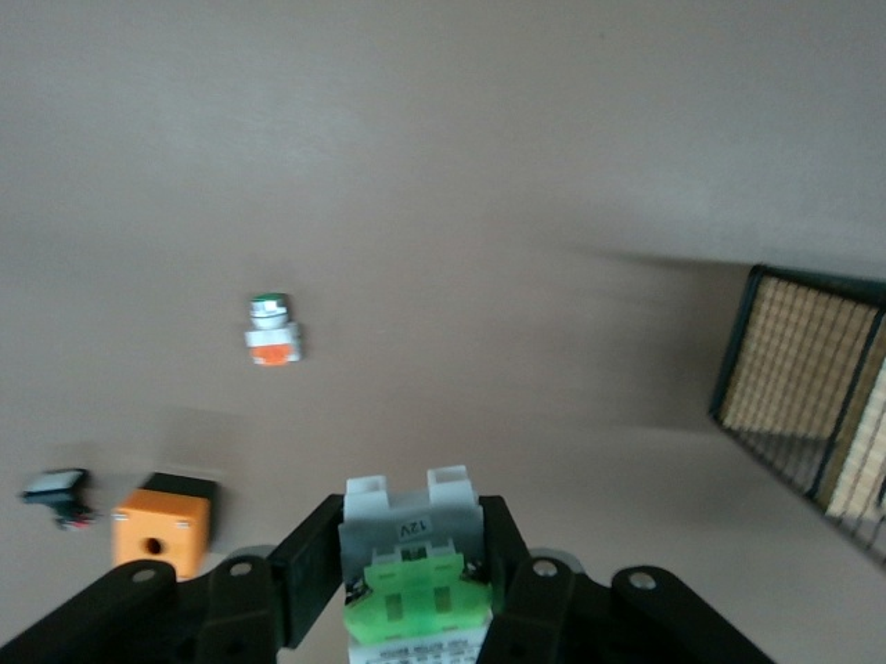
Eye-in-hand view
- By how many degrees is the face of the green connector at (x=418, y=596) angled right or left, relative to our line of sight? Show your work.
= Normal (right, down, forward): (0.12, 0.04, -0.99)
Result: right by 5 degrees
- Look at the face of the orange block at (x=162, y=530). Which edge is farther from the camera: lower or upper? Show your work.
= Normal (right, down, forward): (-0.01, 0.31, -0.95)
Result: lower
